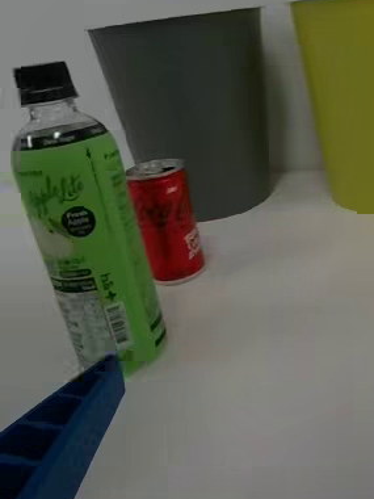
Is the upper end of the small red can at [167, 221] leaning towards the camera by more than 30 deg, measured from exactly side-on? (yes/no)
No.

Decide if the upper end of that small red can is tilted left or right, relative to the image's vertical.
Left.

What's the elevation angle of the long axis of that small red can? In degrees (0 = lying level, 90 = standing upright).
88 deg.

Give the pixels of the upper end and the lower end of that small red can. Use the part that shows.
[152, 161] and [182, 281]

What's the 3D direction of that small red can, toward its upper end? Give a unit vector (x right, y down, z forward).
(-0.22, -0.90, -0.37)

